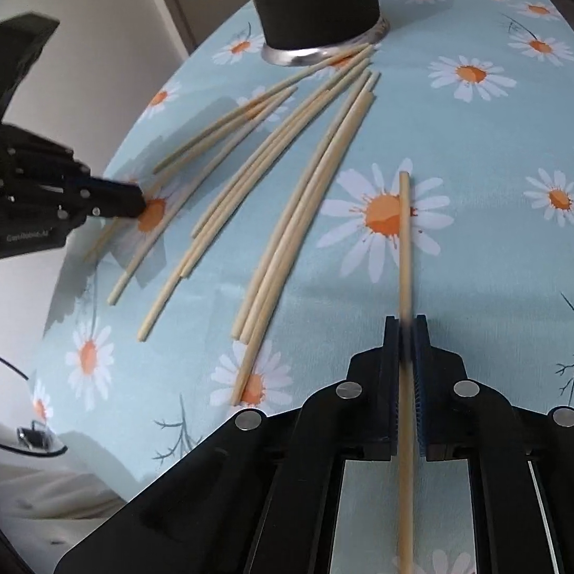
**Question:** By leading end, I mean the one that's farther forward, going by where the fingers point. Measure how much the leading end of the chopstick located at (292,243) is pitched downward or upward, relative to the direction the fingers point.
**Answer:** 50° up

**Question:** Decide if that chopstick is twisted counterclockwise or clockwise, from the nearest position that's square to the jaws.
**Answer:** CW

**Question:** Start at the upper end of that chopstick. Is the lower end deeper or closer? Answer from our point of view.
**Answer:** closer

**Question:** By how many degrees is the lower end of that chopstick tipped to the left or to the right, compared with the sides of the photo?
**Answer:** 23° left

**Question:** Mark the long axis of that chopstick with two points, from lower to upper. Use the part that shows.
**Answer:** (233,404) and (369,88)

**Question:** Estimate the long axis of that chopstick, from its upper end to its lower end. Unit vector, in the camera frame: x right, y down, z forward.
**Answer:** (-0.37, 0.91, -0.20)

